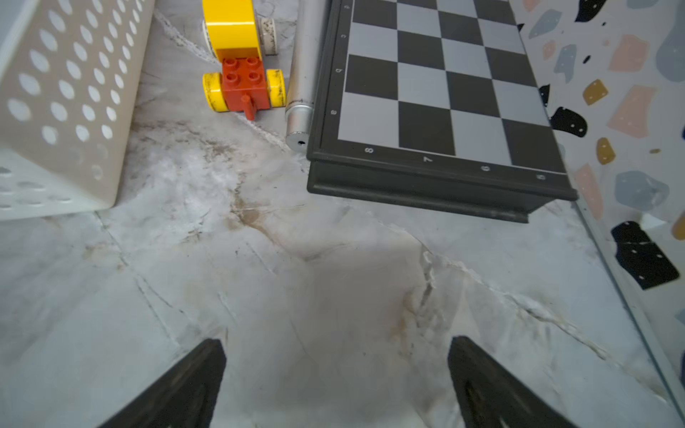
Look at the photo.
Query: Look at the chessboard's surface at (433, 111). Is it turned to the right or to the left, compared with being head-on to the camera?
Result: Right
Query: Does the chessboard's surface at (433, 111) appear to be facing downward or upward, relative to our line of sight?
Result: Up
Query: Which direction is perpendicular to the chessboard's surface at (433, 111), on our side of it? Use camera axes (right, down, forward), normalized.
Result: [0.12, -0.40, -0.91]
